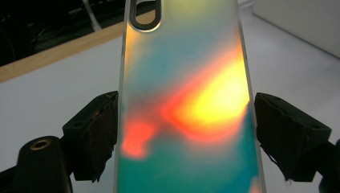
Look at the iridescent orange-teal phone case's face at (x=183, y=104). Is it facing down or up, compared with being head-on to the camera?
up
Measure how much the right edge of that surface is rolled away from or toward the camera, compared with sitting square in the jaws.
toward by 1°
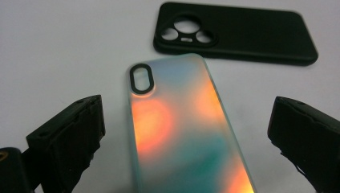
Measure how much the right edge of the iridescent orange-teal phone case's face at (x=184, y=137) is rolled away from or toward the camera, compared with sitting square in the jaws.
away by 1°
